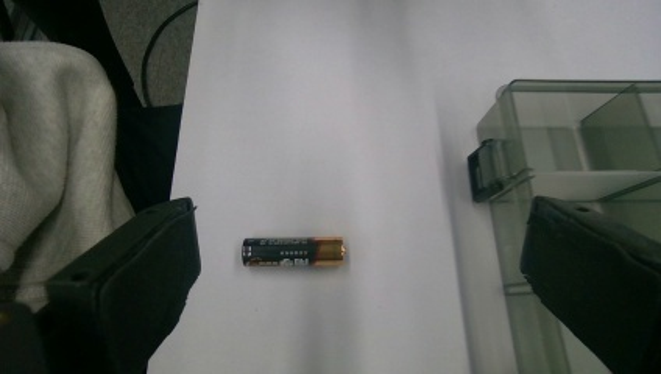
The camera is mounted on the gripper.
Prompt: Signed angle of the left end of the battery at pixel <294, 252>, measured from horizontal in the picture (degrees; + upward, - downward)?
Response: -1

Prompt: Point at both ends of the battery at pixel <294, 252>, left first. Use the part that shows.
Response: <242, 253> and <345, 251>

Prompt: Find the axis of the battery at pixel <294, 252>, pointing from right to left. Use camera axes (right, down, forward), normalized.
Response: (-1.00, 0.01, -0.03)

